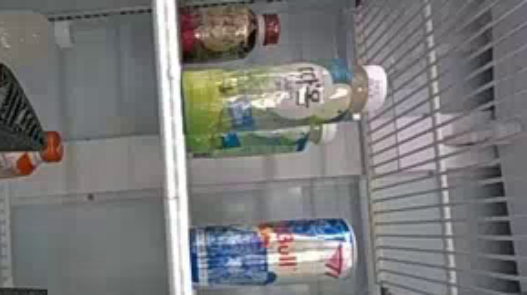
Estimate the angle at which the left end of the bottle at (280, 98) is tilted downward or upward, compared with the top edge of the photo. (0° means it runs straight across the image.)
down by 5 deg
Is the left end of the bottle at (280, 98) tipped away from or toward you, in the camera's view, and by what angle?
toward by 14 deg
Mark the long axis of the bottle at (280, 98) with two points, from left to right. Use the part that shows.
(184, 107) and (387, 88)
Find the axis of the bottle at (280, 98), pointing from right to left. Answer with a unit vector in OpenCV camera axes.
[-0.98, 0.08, -0.18]
